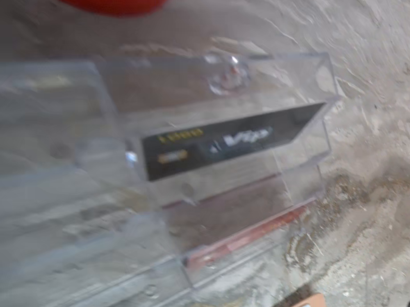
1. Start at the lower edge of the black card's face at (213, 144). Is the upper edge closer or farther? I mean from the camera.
closer
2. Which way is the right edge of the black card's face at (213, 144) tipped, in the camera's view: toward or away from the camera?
away
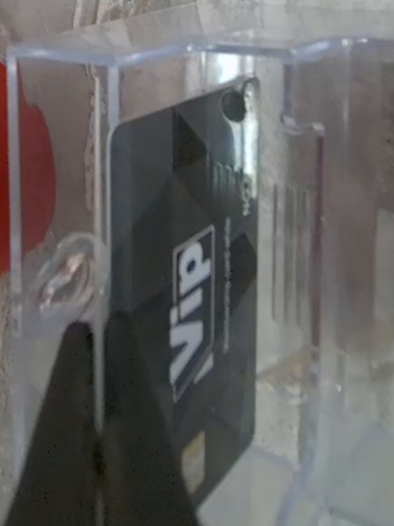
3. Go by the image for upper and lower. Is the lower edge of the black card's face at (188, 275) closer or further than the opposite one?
further
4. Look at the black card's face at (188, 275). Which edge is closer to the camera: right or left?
left
